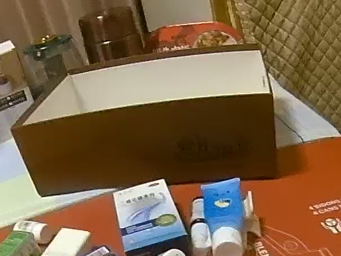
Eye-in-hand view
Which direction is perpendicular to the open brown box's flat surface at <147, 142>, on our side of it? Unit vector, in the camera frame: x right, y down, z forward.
x=-0.12, y=0.45, z=-0.88
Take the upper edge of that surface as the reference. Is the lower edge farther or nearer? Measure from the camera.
Farther.
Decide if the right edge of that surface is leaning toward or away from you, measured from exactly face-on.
Toward me.
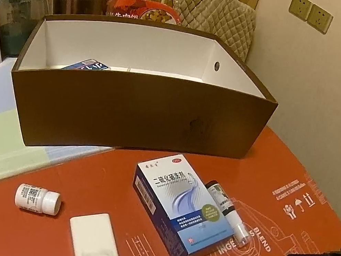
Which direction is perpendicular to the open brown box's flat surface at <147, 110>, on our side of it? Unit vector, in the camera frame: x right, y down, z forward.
x=0.19, y=0.67, z=-0.72
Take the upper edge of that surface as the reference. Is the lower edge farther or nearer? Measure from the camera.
Farther.
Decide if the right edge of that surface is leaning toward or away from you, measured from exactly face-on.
Away from me.
